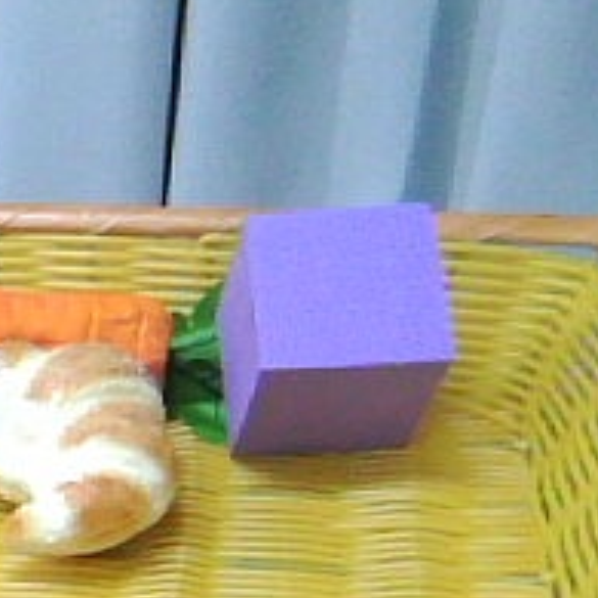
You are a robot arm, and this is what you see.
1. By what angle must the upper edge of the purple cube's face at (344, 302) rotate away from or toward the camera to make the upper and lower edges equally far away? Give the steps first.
Normal (right, down, forward): x=0.14, y=-0.50, z=-0.85
Result: Turn it toward the camera by 30 degrees.
